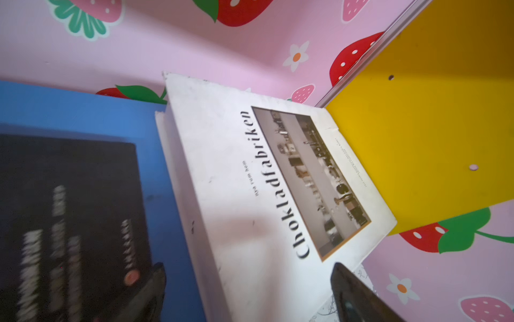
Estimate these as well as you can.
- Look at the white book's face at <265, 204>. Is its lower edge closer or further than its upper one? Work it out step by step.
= Normal (right, down, forward): x=0.55, y=-0.51, z=-0.66
Result: Closer
